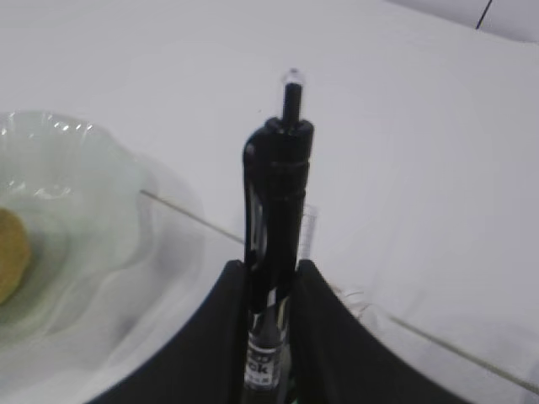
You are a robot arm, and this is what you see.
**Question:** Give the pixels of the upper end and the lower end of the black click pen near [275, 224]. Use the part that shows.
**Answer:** [288, 69] and [261, 391]

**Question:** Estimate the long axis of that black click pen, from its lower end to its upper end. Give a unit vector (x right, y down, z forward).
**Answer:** [0.07, -0.89, -0.45]

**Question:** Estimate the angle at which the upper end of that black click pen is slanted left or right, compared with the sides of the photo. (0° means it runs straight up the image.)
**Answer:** Right by 5°

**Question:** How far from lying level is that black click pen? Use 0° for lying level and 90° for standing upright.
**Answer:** 69°

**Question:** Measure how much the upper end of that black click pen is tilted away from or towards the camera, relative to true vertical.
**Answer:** Away from the camera by 21°

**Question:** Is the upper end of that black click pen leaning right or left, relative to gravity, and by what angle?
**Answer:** Left by 3°

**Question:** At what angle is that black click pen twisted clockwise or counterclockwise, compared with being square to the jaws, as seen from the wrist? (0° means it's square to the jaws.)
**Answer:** Clockwise by 4°

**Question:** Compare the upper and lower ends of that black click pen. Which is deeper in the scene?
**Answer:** The lower end

